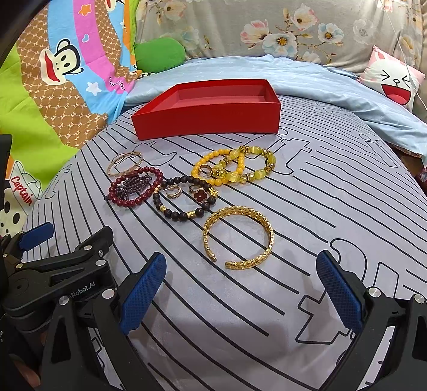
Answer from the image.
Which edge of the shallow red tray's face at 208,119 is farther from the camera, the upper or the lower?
lower
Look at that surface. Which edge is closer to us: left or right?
right
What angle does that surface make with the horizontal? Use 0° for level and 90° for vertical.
89 degrees
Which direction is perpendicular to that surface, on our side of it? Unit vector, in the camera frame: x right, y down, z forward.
(-0.13, 0.73, -0.67)
